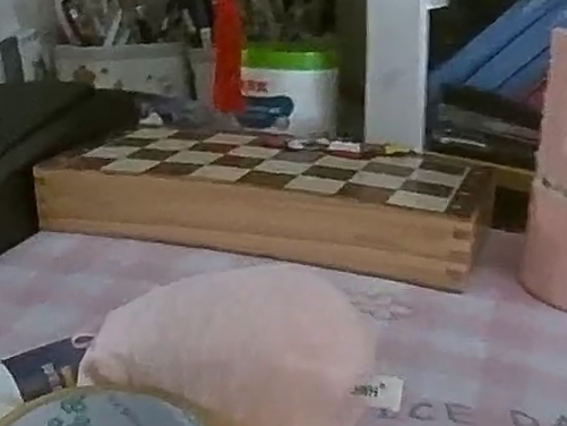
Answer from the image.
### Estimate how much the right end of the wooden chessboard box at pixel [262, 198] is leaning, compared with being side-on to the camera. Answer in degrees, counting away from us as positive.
-19

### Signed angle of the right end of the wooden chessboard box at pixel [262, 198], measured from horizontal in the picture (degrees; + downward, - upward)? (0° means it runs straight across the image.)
6

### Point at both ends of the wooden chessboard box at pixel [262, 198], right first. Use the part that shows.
[488, 231] and [33, 183]

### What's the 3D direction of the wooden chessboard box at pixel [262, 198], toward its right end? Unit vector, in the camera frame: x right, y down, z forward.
x=0.95, y=0.10, z=-0.29

